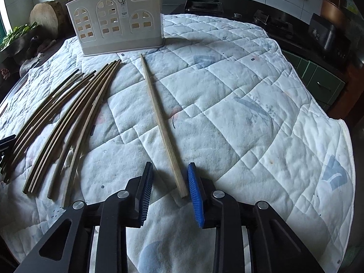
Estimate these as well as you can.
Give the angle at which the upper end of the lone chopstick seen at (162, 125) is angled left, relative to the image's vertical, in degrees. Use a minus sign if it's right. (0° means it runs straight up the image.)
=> 17
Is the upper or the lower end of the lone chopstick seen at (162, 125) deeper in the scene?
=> upper
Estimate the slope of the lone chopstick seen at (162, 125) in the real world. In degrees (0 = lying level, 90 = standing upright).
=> 0°
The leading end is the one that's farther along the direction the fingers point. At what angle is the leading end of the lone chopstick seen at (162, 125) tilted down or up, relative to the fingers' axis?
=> up by 39°
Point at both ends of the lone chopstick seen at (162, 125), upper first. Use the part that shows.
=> (140, 53) and (185, 197)
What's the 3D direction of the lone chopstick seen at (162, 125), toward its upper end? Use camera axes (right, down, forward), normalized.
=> x=-0.31, y=-0.81, z=0.50
